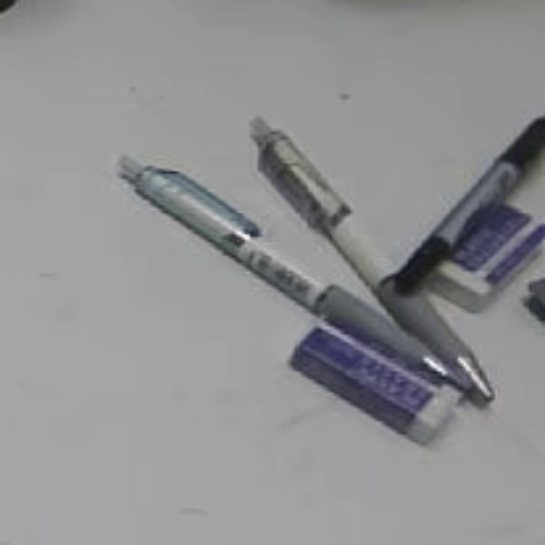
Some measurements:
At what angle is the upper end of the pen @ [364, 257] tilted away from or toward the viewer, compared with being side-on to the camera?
30 degrees away
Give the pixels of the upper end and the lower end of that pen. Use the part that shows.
[248, 124] and [489, 400]
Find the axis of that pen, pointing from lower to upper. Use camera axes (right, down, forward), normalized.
[-0.50, -0.69, 0.52]
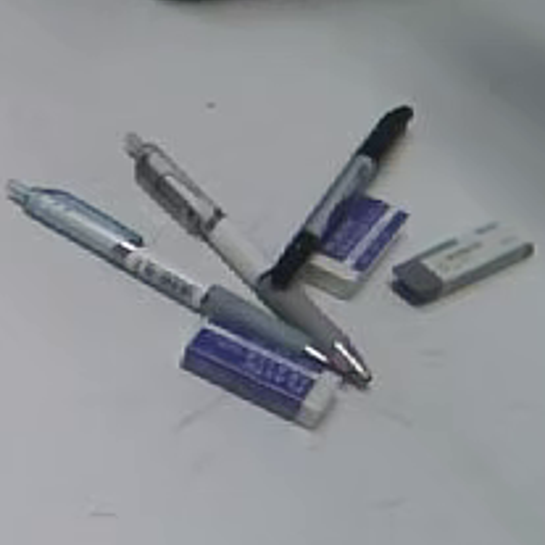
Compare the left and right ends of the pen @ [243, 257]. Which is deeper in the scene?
left
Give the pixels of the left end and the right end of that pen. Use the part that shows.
[123, 142] and [371, 380]
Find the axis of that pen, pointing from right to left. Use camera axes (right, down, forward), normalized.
[-0.61, -0.63, 0.48]
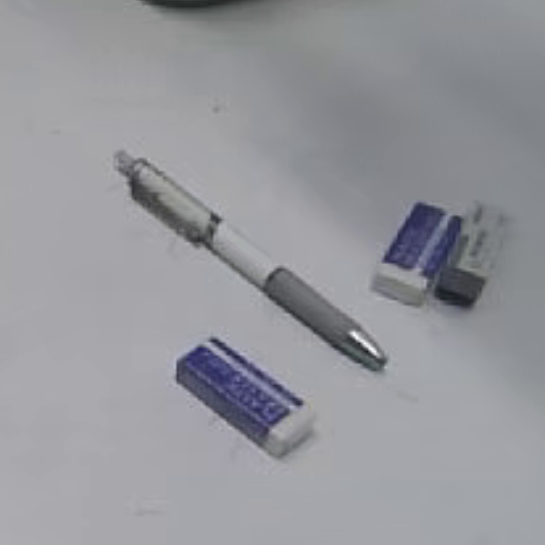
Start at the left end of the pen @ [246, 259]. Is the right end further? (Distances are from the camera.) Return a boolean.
false
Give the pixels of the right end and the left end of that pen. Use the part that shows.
[384, 365] and [113, 158]
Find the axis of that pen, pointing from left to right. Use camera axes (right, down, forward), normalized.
[0.71, 0.57, -0.42]
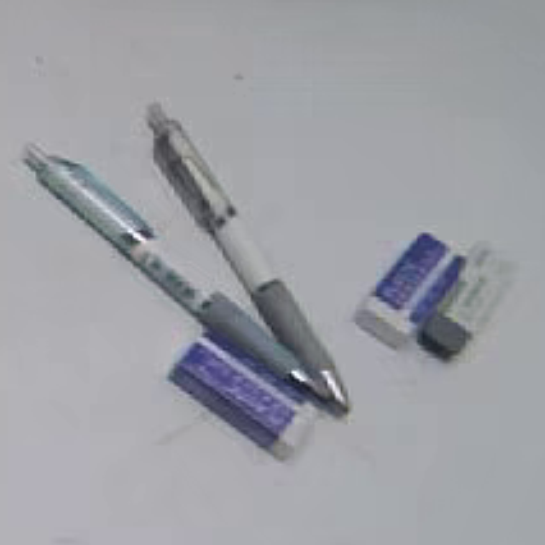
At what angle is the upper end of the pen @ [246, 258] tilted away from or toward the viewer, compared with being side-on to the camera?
24 degrees away
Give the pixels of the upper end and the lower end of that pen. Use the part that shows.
[147, 109] and [348, 411]
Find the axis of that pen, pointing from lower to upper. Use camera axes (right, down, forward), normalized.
[-0.51, -0.78, 0.38]
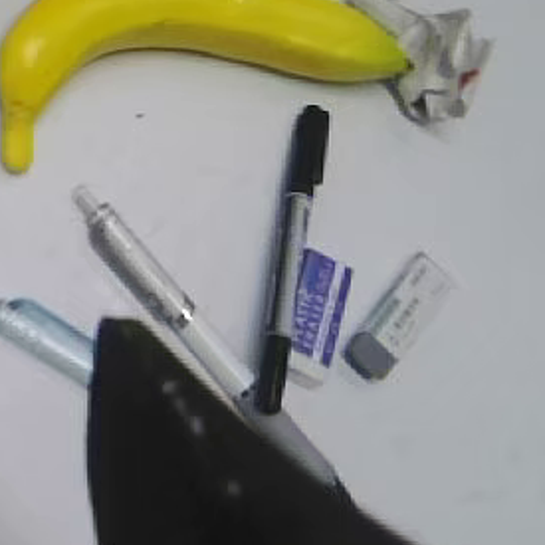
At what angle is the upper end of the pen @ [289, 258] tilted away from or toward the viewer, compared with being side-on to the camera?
33 degrees away
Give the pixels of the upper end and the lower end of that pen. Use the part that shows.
[313, 105] and [264, 413]
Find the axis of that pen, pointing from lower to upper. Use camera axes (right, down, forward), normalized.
[0.16, -0.84, 0.52]
